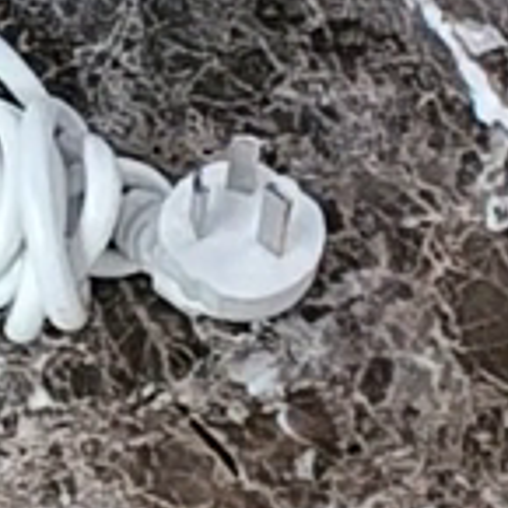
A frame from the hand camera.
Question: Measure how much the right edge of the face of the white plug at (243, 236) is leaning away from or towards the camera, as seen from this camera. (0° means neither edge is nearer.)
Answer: 5° away.

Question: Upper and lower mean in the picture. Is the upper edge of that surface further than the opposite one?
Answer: Yes.

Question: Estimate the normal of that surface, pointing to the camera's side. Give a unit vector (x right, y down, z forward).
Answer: [0.08, -0.45, -0.89]

